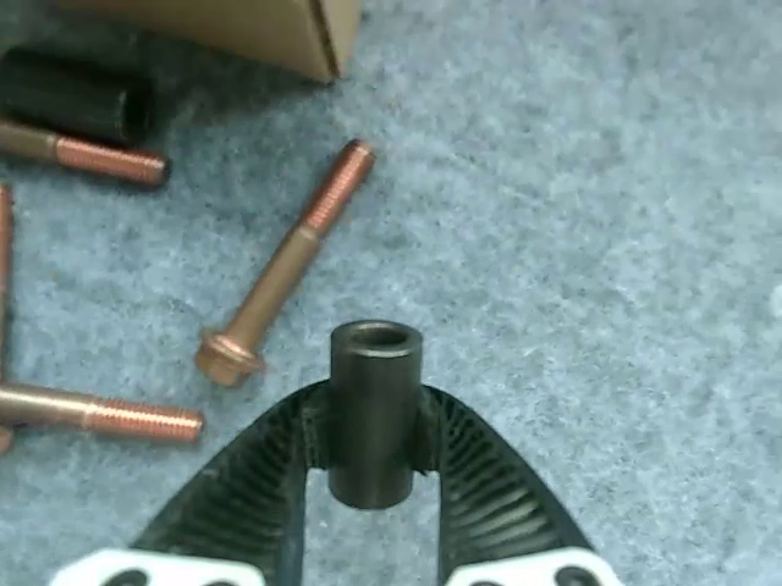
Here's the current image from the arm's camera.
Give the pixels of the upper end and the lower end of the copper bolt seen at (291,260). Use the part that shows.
(366,143) and (213,381)
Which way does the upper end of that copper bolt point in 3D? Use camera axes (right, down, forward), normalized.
[0.53, -0.85, 0.06]
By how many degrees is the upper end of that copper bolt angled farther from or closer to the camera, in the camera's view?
Farther by 1°
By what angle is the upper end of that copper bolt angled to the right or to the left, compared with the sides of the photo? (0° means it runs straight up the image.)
Right by 33°
